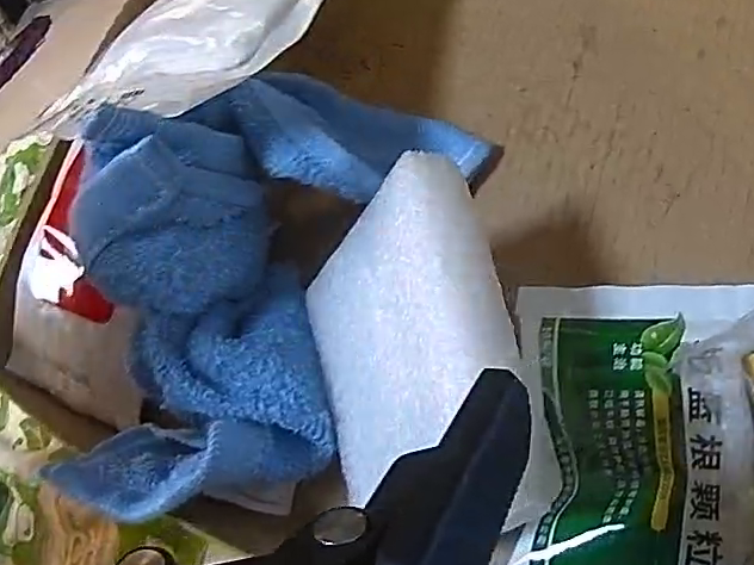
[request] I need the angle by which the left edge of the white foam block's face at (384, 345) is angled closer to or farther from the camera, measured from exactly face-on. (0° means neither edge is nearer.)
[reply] 53 degrees farther from the camera.
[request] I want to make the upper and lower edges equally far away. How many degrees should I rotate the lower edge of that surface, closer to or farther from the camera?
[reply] Turn it 6 degrees farther from the camera.
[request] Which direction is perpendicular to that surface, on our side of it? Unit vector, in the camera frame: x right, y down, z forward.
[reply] (-0.80, -0.12, -0.59)
